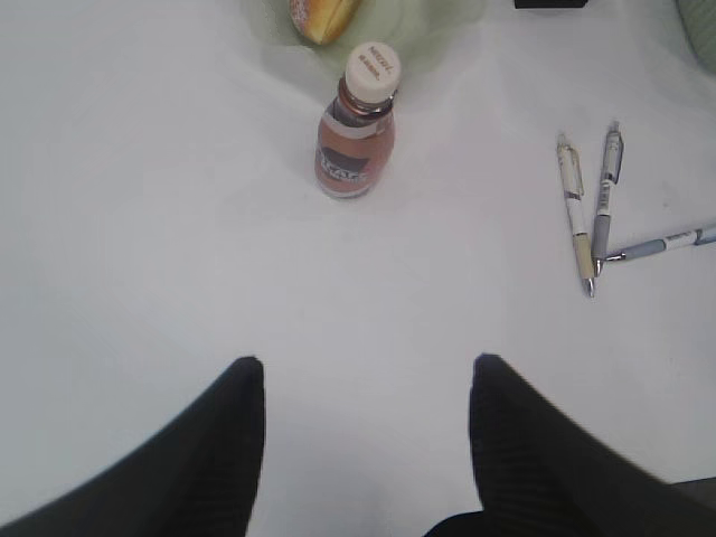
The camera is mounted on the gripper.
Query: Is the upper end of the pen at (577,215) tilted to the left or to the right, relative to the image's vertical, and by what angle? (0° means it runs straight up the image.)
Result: to the left by 9°
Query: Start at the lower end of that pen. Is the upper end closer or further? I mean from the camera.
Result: further
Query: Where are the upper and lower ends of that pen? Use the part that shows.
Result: (564,132) and (589,297)
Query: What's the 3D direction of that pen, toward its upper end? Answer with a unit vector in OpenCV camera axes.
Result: [-0.03, -0.97, 0.24]
